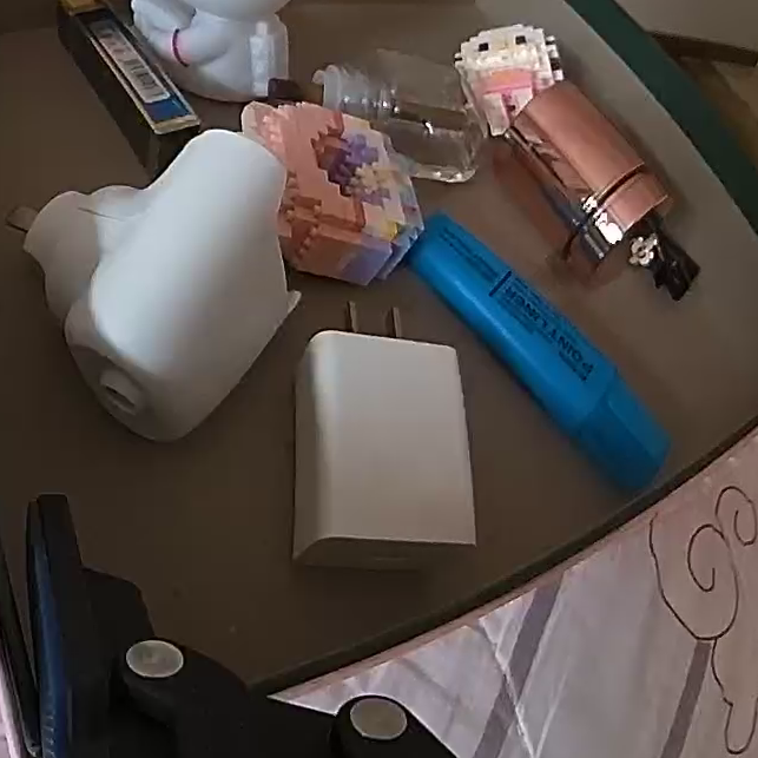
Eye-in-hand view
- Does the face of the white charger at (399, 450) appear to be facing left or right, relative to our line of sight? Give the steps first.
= Normal (right, down, forward): (0.36, -0.47, -0.81)
Result: right
